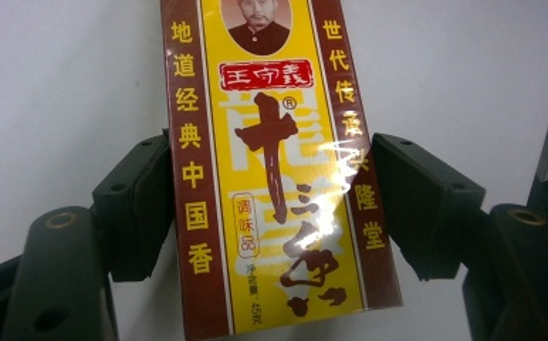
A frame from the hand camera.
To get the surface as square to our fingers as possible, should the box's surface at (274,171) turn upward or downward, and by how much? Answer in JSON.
{"turn": "down", "degrees": 30}
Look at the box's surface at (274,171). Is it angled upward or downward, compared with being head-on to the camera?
Up.
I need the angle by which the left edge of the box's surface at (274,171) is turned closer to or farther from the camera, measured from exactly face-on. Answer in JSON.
{"direction": "closer", "degrees": 11}
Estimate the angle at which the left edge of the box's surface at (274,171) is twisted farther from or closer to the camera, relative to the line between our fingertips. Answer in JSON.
{"direction": "closer", "degrees": 7}
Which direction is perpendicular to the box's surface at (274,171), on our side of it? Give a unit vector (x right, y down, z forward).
x=0.19, y=-0.21, z=-0.96
